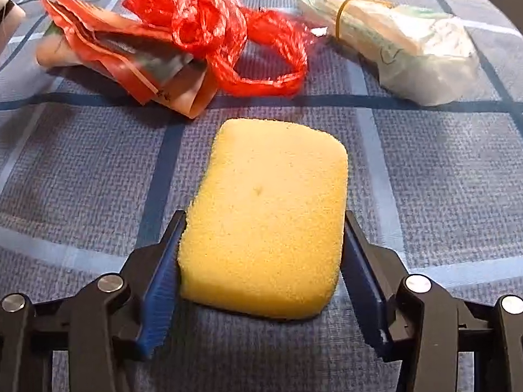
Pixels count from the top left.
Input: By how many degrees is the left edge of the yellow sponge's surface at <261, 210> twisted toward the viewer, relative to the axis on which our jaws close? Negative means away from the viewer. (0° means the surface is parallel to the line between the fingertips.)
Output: -2
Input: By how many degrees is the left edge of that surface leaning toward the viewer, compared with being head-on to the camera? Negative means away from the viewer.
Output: -2
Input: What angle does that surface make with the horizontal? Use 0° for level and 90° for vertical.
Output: 3°
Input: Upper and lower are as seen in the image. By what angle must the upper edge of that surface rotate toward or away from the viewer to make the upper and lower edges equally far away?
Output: Turn it 27° toward the viewer
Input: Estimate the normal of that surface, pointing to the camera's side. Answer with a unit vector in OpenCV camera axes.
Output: [-0.03, -0.49, -0.87]
